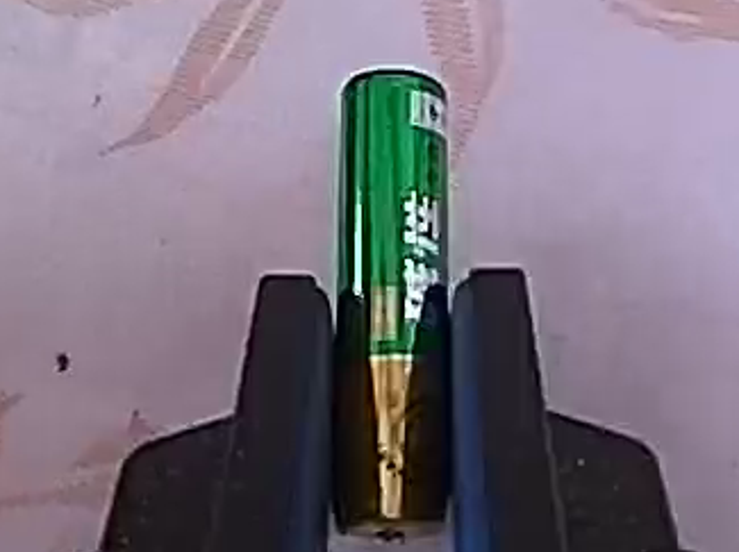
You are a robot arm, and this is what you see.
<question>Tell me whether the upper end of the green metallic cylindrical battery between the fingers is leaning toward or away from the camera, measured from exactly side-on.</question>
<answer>Away.</answer>
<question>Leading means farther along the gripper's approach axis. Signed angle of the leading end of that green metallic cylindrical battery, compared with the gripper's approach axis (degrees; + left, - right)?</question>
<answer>-1</answer>
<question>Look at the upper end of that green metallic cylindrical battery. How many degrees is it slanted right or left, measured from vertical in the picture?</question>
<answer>1° right.</answer>
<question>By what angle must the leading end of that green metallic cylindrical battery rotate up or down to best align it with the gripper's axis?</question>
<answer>Turn it 35° down.</answer>
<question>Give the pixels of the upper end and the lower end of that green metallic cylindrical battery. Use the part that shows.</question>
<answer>x=396, y=71 and x=391, y=532</answer>
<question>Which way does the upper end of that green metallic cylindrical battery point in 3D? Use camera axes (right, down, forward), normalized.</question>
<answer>x=0.02, y=-0.88, z=0.47</answer>
